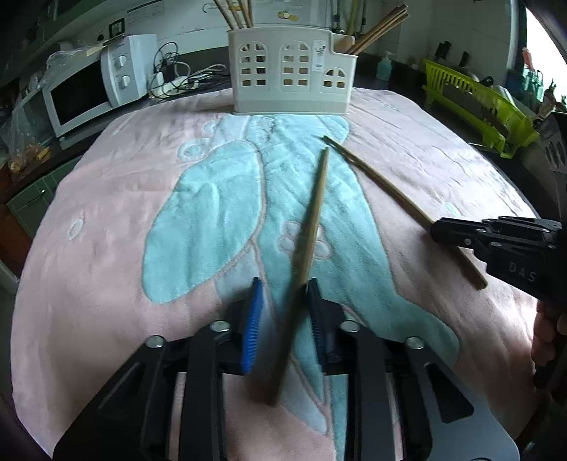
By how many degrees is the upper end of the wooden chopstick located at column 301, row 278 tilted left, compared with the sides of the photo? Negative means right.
-12
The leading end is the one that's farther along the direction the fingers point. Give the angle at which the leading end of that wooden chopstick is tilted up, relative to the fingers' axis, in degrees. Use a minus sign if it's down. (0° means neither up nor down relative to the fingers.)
36
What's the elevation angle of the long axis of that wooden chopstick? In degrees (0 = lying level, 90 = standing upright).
1 degree
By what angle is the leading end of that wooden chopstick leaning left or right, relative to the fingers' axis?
16 degrees right
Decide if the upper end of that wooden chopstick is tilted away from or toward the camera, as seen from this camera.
Away
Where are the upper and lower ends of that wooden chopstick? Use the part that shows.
column 326, row 147 and column 270, row 405
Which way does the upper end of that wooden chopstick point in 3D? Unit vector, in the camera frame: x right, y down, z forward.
[0.23, -0.76, 0.60]
